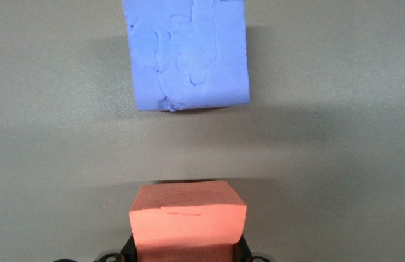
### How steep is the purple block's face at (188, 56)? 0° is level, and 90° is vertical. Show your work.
Normal (right, down, forward): [0.04, 0.07, -1.00]
Up: [-0.01, 0.07, -1.00]
Result: 3°

